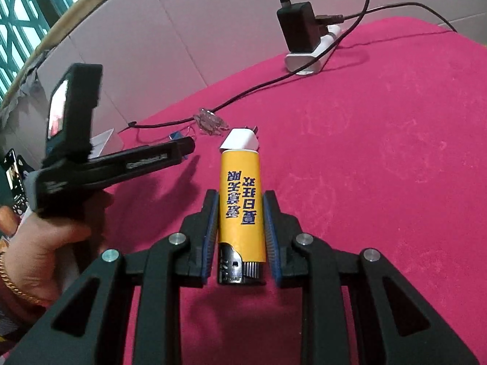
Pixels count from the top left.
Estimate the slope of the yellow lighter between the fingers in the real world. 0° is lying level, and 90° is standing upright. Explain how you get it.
Ends: upper x=240, y=149; lower x=242, y=284
Axis, lower to upper (right, down, forward): x=-0.01, y=-0.90, z=0.43
Up: x=-0.40, y=-0.58, z=-0.72
Result: 13 degrees
